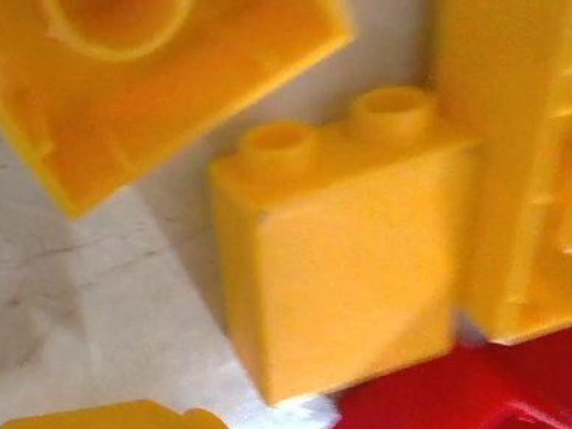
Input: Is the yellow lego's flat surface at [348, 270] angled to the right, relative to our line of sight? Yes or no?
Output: Yes.
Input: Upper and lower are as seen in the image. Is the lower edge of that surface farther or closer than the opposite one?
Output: Farther.
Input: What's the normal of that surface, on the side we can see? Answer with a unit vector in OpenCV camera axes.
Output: (0.42, 0.48, -0.77)
